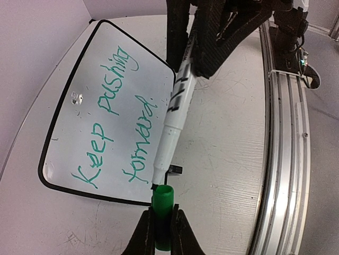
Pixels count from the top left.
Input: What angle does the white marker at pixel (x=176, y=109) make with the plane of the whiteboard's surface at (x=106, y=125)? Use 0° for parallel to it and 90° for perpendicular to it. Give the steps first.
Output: Ends: lower (x=157, y=185); upper (x=195, y=33)
Axis, upper to lower (right, down, forward): [-0.24, 0.97, 0.10]
Other normal: [0.73, -0.21, -0.64]
Result: 27 degrees.
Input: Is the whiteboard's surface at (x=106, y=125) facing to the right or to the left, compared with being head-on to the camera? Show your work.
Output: Normal (right, down, forward): [0.73, -0.21, -0.64]
Result: Right.
